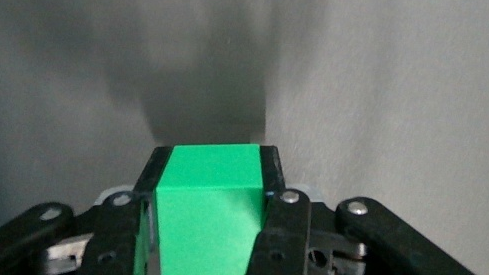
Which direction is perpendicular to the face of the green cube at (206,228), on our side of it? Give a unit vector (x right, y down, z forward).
x=0.03, y=0.36, z=-0.93

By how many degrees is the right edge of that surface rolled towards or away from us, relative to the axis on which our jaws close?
away from us by 1°

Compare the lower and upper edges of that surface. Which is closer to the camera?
the upper edge

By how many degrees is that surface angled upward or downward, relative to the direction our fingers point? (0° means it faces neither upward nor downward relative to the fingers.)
downward by 2°

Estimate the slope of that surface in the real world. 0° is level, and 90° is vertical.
7°

